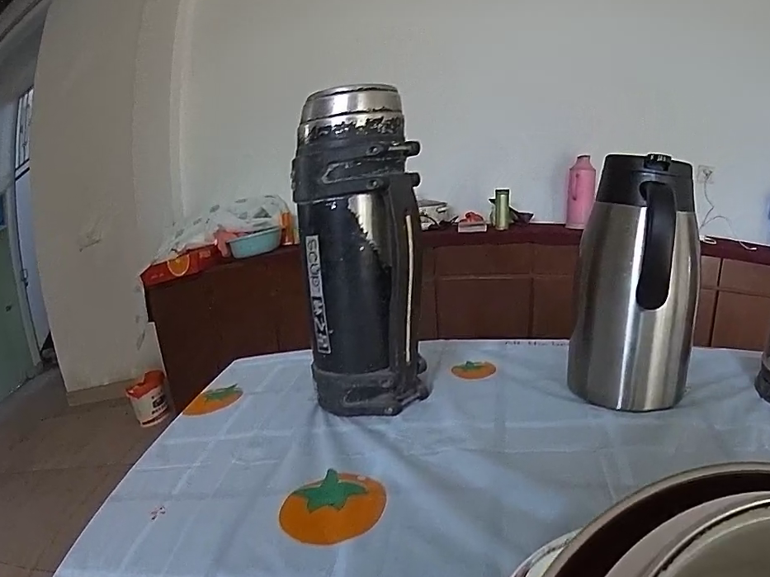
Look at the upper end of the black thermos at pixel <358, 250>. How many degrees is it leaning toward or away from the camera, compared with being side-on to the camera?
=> 6° toward the camera
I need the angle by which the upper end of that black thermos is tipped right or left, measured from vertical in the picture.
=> 4° left
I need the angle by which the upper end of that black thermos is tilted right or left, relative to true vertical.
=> 0°
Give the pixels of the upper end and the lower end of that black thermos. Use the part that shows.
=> <356, 84> and <376, 419>
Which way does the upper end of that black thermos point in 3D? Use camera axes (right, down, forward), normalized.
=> (-0.10, -0.98, -0.18)
